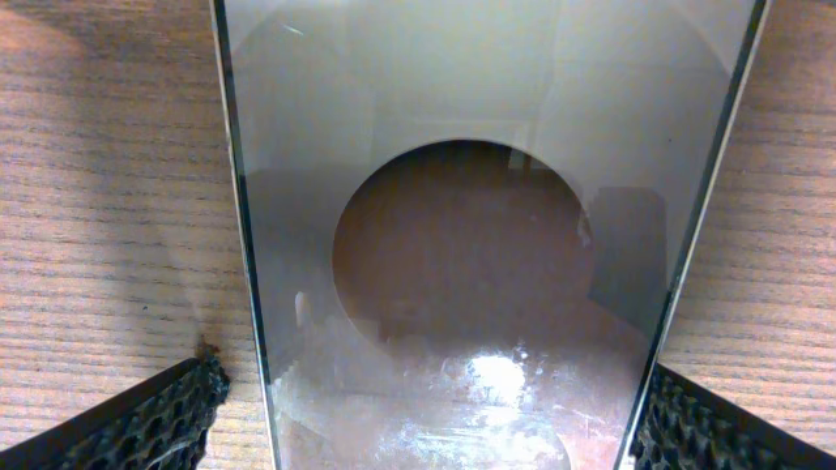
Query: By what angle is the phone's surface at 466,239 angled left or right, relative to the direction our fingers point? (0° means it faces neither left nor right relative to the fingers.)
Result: Left by 1 deg
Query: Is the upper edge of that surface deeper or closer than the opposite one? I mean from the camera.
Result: Closer
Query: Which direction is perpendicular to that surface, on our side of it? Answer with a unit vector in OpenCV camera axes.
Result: (-0.02, 0.35, -0.94)
